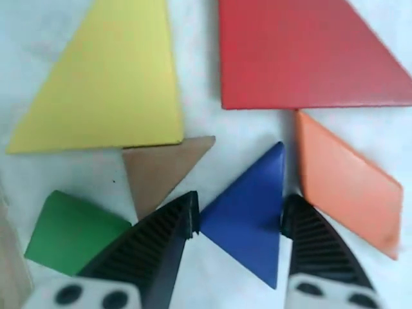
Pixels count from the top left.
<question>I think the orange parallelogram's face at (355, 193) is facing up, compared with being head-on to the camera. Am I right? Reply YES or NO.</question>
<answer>NO</answer>
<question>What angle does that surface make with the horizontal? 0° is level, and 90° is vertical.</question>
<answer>5 deg</answer>
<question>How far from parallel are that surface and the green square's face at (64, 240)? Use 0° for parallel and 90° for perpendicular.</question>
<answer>5 deg</answer>
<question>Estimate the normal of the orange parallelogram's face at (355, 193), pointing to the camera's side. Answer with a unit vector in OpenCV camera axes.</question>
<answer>(-0.04, 0.34, -0.94)</answer>
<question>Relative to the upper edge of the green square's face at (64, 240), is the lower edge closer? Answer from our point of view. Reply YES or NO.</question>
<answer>NO</answer>
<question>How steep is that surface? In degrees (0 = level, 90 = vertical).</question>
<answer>0 deg</answer>
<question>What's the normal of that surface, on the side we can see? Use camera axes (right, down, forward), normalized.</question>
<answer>(-0.06, 0.42, -0.91)</answer>
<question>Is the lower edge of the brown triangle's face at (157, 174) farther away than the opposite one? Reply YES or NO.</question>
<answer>YES</answer>
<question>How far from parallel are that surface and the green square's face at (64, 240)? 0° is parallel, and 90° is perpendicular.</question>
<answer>3 deg</answer>
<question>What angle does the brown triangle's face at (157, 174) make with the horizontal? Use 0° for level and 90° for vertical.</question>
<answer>4 deg</answer>
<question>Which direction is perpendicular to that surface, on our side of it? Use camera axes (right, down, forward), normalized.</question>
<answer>(0.00, 0.44, -0.90)</answer>
